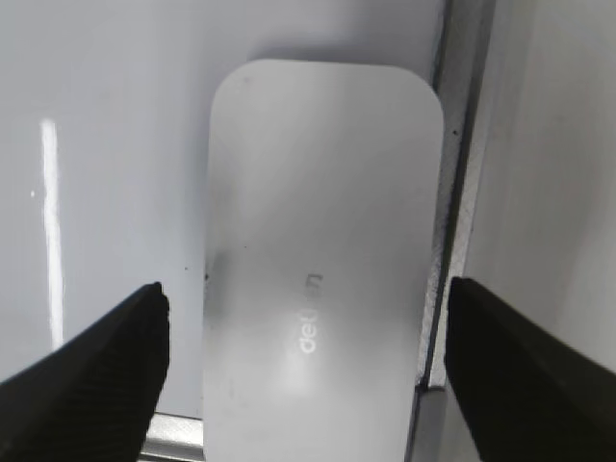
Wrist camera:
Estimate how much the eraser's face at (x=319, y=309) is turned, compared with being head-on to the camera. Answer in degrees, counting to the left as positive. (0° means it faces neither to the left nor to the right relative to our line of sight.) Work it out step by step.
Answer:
Normal (right, down, forward): (-0.02, 0.20, -0.98)
Result: 0
